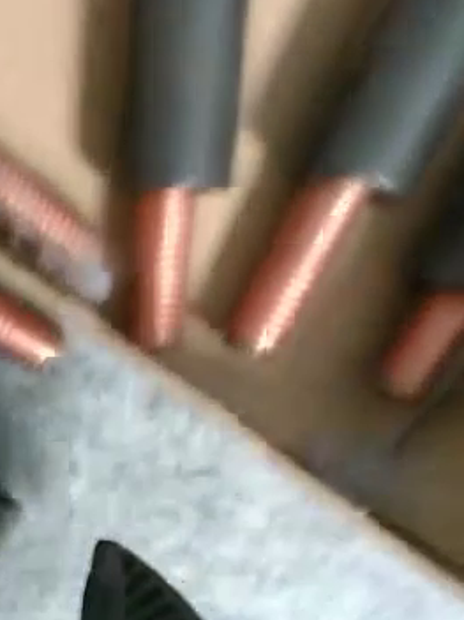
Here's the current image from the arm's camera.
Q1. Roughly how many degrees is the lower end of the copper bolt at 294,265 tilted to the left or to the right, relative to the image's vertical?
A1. 30 degrees left.

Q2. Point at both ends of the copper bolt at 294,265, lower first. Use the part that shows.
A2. 245,349 and 346,174

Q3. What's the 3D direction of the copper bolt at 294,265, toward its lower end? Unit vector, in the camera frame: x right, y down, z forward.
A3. x=-0.46, y=0.89, z=0.03

